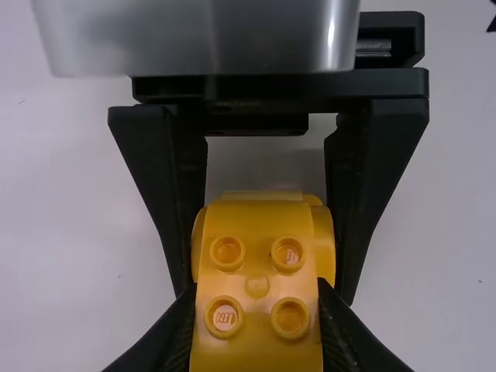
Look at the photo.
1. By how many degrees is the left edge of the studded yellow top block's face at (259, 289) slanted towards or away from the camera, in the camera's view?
0 degrees.
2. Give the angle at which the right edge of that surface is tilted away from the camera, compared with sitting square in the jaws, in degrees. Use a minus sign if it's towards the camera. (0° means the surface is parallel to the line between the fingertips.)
-1
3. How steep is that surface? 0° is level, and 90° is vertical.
4 degrees.
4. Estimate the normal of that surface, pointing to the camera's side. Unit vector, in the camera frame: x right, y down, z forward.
x=-0.04, y=-0.43, z=-0.90
